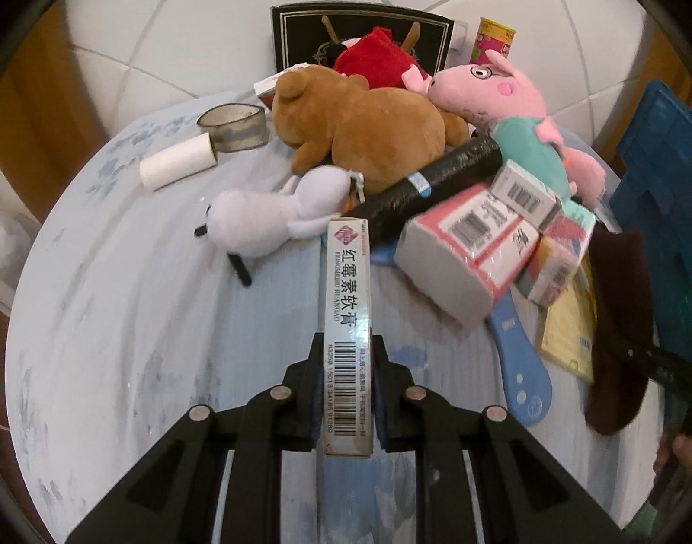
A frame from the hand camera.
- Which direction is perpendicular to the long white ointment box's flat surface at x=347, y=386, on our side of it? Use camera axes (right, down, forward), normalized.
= x=-0.04, y=-0.40, z=-0.92
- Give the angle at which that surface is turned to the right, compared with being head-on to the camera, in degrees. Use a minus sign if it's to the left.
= -2
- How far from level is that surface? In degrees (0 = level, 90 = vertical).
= 7°
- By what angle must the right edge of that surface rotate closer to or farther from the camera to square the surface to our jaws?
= turn it farther from the camera by 3°
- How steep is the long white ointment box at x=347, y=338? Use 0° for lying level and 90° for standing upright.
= 1°
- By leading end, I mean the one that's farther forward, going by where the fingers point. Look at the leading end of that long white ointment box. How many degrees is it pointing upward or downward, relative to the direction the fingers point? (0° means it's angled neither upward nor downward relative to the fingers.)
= up by 47°
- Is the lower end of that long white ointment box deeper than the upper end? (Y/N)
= N
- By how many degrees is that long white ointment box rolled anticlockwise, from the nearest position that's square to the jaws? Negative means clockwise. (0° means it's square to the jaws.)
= -1
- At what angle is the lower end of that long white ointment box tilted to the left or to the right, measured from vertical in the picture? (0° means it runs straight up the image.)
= 0°
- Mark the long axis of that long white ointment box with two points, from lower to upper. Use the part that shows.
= x=346, y=458 and x=348, y=217
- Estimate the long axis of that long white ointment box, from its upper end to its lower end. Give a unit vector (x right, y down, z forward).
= x=-0.01, y=0.88, z=-0.47
